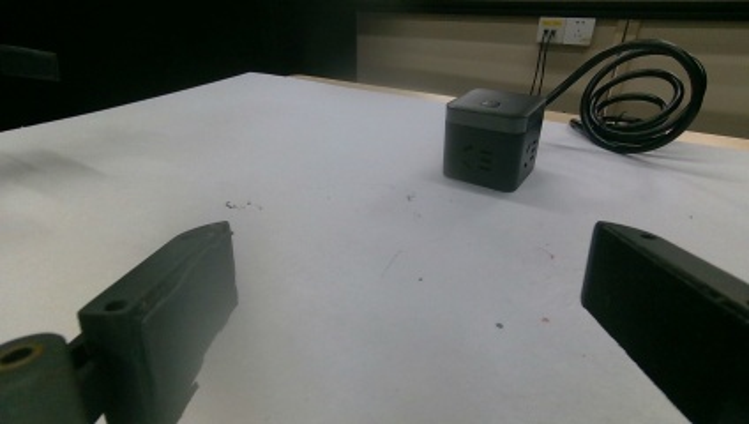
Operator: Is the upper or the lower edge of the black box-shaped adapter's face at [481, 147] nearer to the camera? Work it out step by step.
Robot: Normal (right, down, forward): x=-0.57, y=0.44, z=-0.69
Result: Upper.
